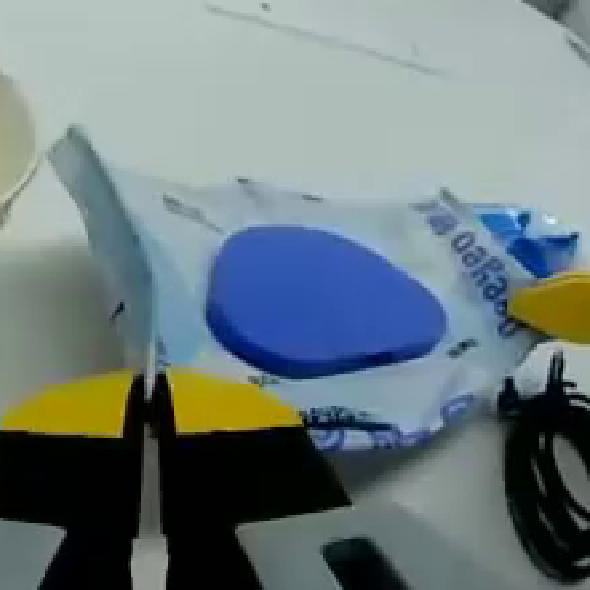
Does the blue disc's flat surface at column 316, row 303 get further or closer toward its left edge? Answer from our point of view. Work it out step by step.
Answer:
Normal (right, down, forward): x=0.52, y=-0.56, z=-0.64
Result: closer
